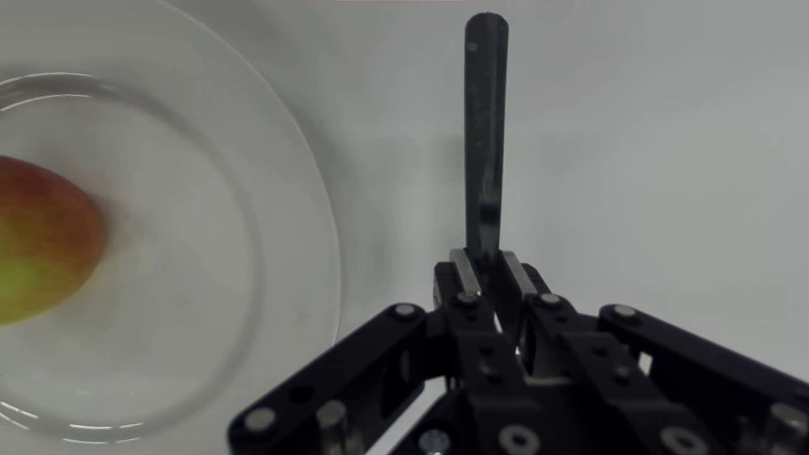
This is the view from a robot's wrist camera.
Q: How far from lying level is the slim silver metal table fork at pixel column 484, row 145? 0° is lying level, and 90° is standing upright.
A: 0 degrees
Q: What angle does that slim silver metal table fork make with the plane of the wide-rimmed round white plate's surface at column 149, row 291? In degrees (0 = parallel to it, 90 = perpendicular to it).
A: 0 degrees
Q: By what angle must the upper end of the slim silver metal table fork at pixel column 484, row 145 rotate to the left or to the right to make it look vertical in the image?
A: turn it 1 degree to the left
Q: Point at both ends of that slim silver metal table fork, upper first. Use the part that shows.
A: column 487, row 12 and column 482, row 264
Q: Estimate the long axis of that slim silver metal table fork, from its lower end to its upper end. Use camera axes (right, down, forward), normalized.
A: [0.00, -0.99, -0.12]
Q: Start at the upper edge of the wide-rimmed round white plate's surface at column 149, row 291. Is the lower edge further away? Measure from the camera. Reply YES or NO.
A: YES
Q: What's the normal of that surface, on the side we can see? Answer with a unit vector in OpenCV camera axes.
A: [-0.02, 0.13, -0.99]
